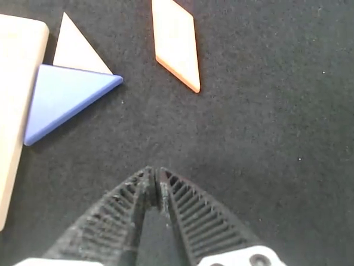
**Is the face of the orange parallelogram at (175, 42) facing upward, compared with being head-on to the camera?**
yes

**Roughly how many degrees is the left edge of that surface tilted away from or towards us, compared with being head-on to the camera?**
7 deg towards

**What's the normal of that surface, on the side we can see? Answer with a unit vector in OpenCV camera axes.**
x=0.12, y=-0.20, z=-0.97

